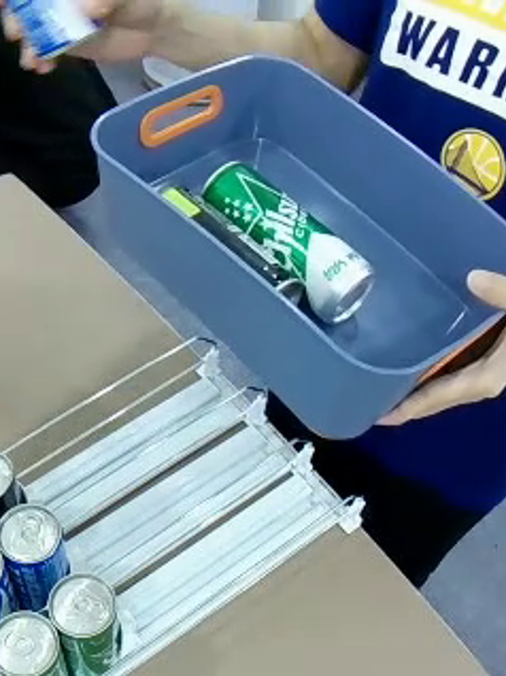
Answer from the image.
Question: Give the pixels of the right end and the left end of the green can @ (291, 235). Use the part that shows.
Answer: (364, 303) and (216, 170)

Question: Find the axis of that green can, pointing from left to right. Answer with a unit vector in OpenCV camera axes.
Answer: x=0.67, y=0.68, z=-0.31

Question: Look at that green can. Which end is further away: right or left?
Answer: left

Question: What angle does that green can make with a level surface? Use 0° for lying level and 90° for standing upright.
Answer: 6°

